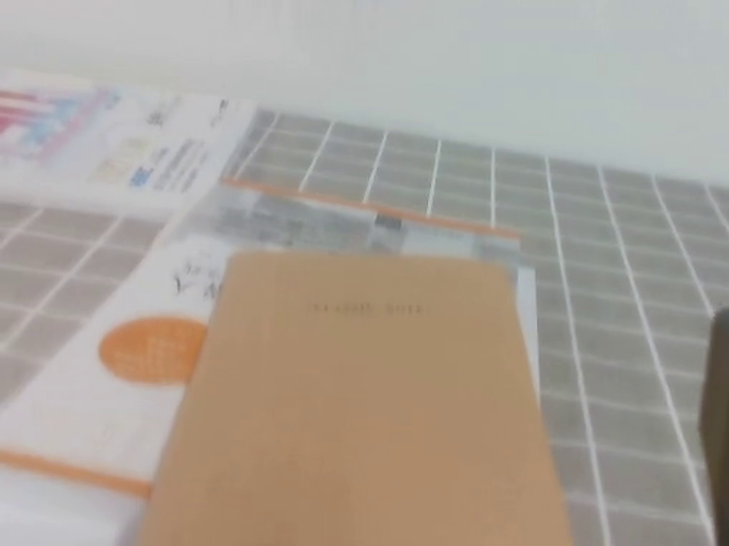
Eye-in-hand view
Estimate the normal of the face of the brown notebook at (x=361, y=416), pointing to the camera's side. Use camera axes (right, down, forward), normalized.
[0.07, -0.86, -0.51]

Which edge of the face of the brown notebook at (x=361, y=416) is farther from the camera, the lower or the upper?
upper

